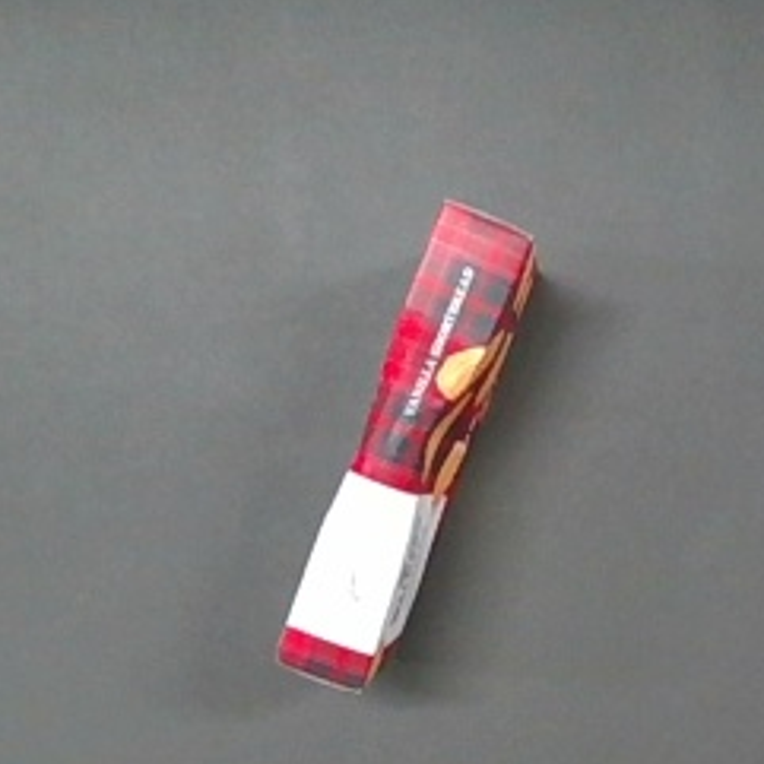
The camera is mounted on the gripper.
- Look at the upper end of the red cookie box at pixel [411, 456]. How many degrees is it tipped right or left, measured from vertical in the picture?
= Right by 21°.
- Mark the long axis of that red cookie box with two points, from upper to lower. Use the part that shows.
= [501, 220] and [324, 682]
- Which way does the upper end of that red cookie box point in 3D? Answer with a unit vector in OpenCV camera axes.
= x=0.37, y=-0.93, z=0.03
